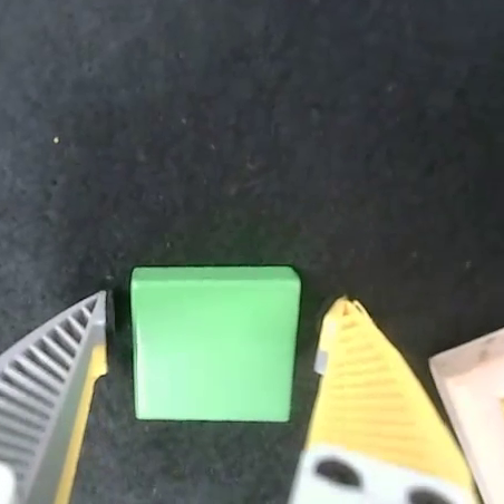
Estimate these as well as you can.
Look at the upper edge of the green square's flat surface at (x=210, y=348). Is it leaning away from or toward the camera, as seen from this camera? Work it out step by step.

Normal (right, down, forward): (0.14, 0.34, -0.93)
Result: Toward the camera.

